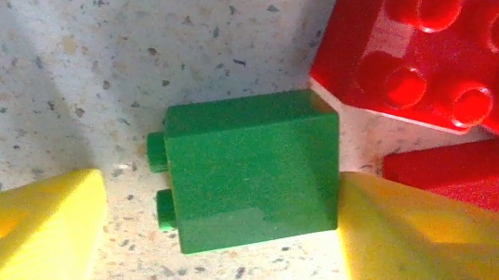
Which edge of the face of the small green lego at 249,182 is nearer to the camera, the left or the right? left
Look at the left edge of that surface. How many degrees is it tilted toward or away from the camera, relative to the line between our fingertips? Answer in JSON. {"direction": "toward", "degrees": 7}
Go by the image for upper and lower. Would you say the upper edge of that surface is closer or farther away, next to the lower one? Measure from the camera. closer
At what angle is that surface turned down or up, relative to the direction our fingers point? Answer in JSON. {"direction": "up", "degrees": 12}
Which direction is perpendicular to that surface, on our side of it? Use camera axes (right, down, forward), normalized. (0.19, 0.46, -0.87)
